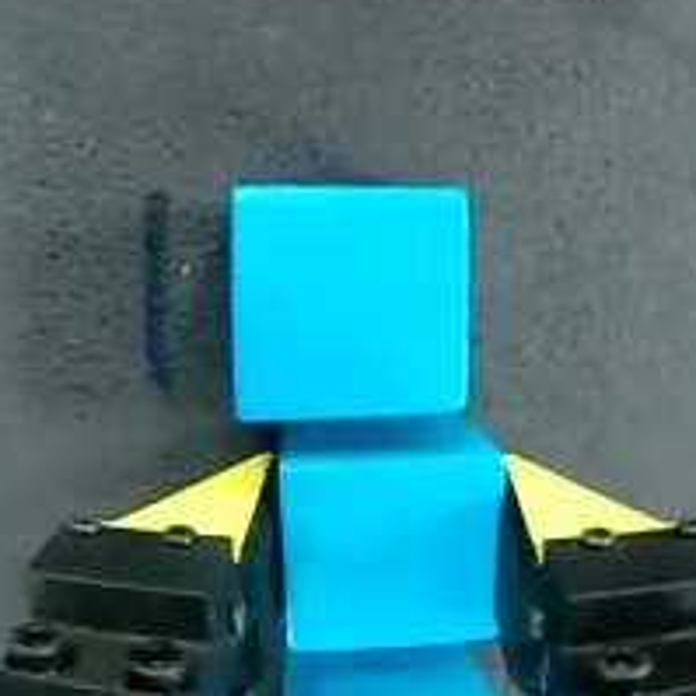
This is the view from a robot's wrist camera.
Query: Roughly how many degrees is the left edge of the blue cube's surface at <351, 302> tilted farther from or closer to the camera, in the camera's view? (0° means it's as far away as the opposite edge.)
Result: 8° closer.
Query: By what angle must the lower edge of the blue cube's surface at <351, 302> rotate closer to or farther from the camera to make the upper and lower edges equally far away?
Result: Turn it 5° closer to the camera.
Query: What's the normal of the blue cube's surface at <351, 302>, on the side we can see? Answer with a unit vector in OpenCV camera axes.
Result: [0.14, 0.14, -0.98]
